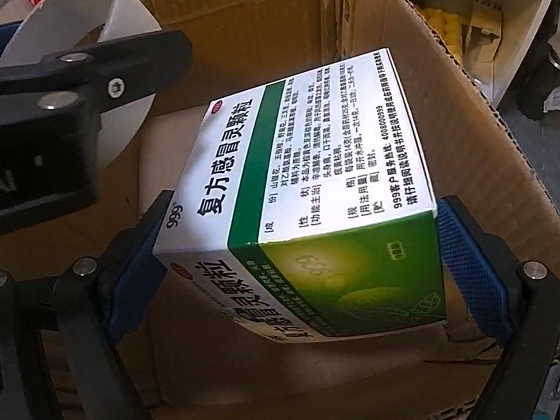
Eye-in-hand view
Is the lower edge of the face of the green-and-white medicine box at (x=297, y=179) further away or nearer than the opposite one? nearer
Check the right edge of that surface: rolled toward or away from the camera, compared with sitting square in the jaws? toward
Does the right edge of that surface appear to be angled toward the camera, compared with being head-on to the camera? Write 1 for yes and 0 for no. 1
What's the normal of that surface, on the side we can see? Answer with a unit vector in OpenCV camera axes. [-0.40, -0.56, -0.73]
